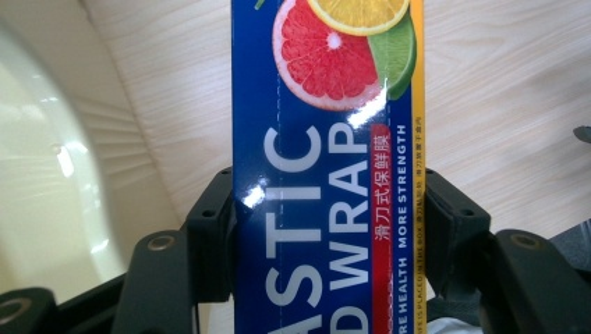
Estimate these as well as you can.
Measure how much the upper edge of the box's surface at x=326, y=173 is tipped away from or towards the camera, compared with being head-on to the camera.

1° towards the camera

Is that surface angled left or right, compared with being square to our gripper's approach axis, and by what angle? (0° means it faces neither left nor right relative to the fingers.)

2° right

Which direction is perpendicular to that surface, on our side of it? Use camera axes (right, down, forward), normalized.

(0.03, -0.01, -1.00)

